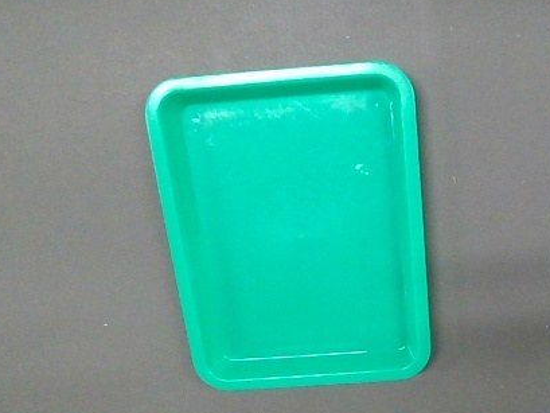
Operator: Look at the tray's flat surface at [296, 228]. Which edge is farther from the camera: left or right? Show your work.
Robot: Normal (right, down, forward): x=-0.23, y=0.14, z=-0.96
Result: the left edge
